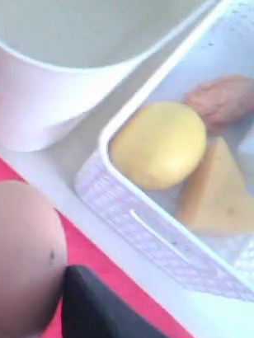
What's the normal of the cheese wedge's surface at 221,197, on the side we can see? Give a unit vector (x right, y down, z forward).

x=0.46, y=-0.27, z=-0.84

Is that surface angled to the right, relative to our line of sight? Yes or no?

Yes.

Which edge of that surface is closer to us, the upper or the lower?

The lower edge.

